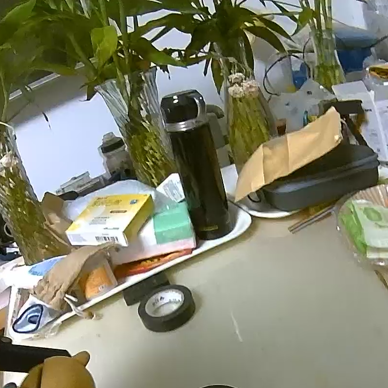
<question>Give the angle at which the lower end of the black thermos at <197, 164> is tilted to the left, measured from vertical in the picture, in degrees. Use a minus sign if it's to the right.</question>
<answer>-15</answer>
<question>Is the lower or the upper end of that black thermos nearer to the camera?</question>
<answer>the upper end</answer>
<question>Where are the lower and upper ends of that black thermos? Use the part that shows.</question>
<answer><217, 238> and <177, 91></answer>
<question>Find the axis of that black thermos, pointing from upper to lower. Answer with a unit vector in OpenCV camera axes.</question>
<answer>[0.25, 0.90, 0.36]</answer>
